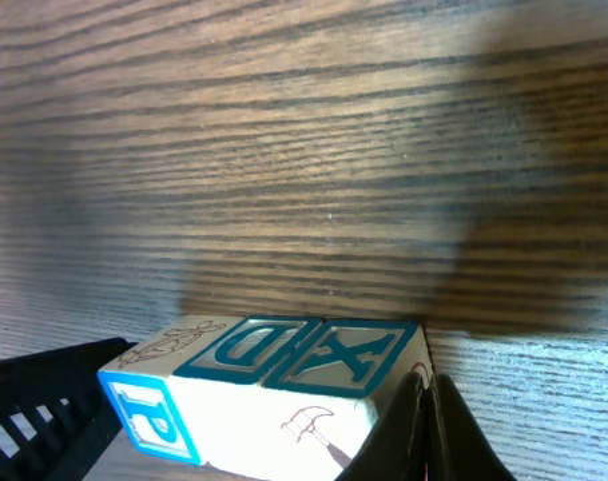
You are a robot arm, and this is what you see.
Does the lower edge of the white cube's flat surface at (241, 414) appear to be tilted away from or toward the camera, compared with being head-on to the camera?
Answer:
Away
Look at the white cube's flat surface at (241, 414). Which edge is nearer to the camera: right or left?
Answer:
Right
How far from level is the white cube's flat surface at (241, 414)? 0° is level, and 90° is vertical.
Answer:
1 degree
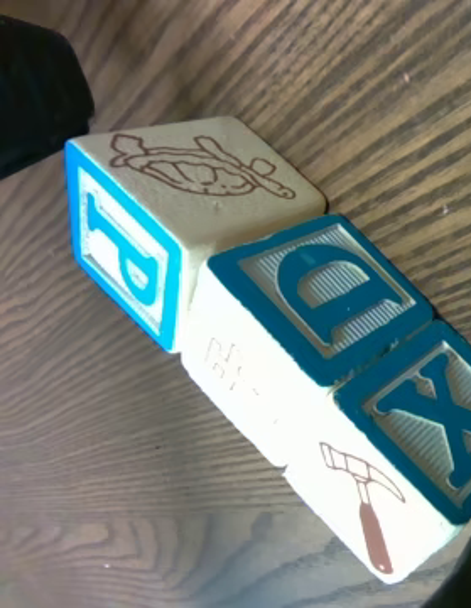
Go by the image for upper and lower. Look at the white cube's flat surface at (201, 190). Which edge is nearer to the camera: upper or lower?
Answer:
Lower
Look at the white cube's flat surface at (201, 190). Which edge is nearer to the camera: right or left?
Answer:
Left
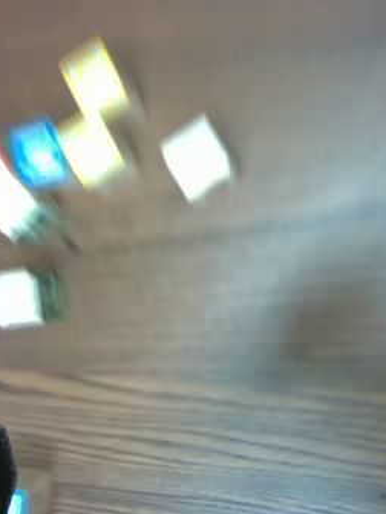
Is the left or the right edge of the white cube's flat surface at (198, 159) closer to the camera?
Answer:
Right
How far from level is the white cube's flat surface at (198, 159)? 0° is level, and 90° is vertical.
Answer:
2 degrees
